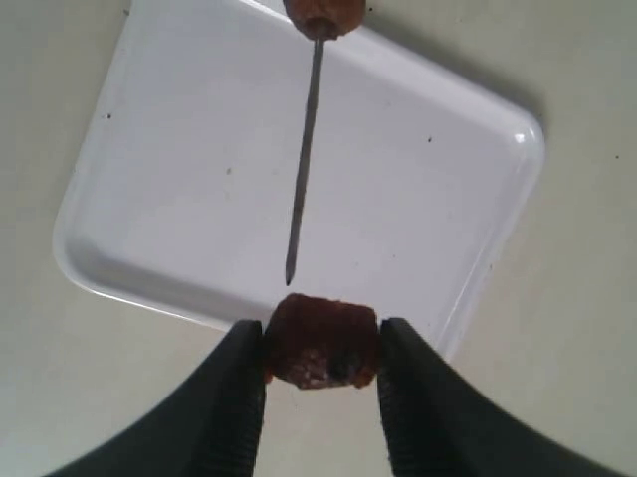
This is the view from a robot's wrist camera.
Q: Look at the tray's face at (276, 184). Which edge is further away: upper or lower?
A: lower
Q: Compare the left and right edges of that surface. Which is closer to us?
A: left
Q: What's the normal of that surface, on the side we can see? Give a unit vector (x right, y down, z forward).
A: x=0.22, y=0.25, z=-0.94
